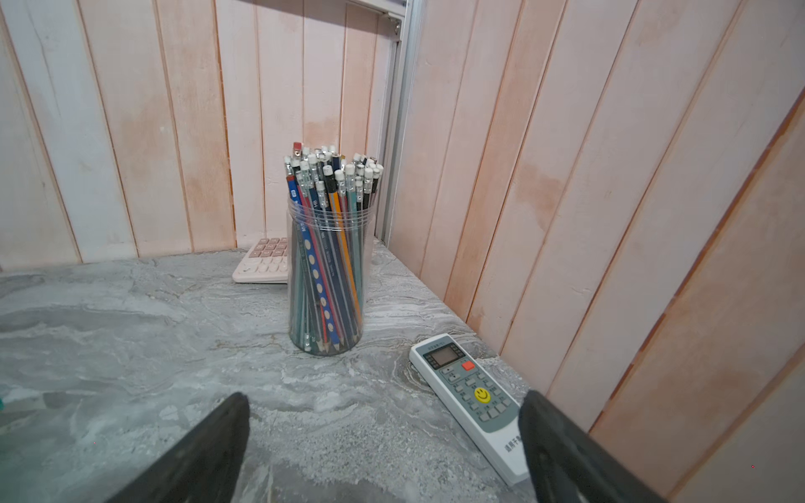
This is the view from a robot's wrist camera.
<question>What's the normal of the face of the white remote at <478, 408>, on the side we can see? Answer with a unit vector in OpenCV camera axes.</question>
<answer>[0.14, -0.89, -0.44]</answer>
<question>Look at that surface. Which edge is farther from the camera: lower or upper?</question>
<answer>The upper edge.</answer>
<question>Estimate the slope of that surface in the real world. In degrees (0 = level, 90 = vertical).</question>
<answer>1°.</answer>
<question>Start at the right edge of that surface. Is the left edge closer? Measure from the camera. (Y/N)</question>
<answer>Y</answer>
